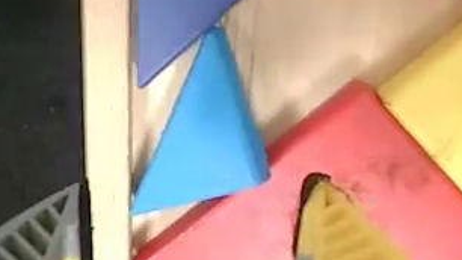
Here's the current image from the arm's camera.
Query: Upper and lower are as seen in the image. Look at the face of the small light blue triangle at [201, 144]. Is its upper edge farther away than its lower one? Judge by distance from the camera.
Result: No
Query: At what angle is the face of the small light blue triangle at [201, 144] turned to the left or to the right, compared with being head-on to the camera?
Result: Left by 6°
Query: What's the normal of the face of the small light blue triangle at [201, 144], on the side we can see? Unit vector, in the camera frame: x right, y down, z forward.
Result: x=-0.06, y=0.29, z=-0.96
